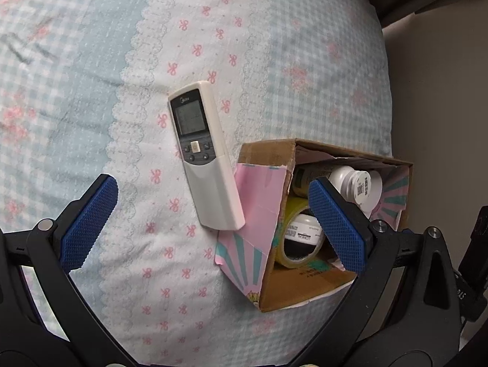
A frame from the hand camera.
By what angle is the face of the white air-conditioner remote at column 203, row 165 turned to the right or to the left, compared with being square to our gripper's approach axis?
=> 41° left
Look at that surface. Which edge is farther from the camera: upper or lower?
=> lower
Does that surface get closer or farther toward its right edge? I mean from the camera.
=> closer
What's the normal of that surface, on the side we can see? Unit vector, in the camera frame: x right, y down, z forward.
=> x=-0.55, y=0.35, z=-0.76
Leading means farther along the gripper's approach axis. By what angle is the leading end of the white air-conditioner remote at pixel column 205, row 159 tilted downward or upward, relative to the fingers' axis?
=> 71° up
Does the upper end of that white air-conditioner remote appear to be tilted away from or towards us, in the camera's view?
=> towards
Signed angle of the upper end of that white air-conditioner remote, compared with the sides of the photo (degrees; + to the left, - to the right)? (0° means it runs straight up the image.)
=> 13
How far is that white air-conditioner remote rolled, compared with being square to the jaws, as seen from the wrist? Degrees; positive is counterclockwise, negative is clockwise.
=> 14
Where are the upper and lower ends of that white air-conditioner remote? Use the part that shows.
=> column 188, row 83 and column 223, row 233
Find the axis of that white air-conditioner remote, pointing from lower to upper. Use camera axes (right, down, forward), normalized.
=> x=-0.20, y=-0.94, z=-0.28
